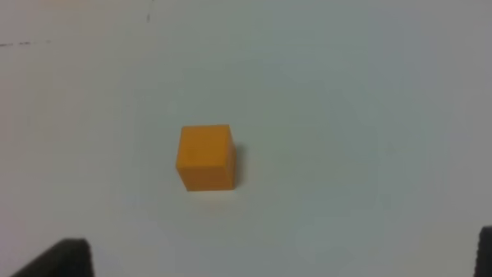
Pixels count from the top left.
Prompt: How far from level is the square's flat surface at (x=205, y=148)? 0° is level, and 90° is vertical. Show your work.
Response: Normal (right, down, forward): x=-0.12, y=-0.58, z=-0.81
Up: x=-0.14, y=-0.61, z=-0.78
Result: 2 degrees

